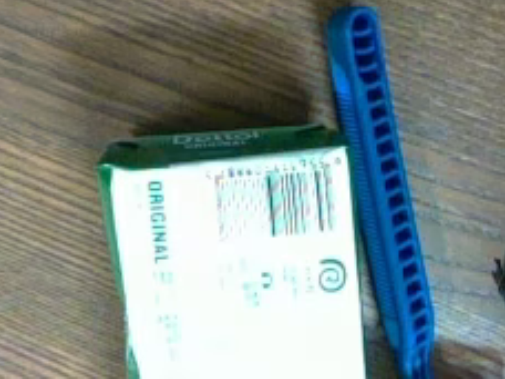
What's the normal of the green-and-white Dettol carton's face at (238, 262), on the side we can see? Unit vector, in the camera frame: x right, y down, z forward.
(0.14, 0.27, -0.95)

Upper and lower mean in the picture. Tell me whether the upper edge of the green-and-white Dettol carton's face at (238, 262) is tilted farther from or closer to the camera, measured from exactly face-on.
Closer.

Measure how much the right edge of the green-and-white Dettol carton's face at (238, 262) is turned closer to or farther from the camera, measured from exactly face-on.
Farther by 7°.

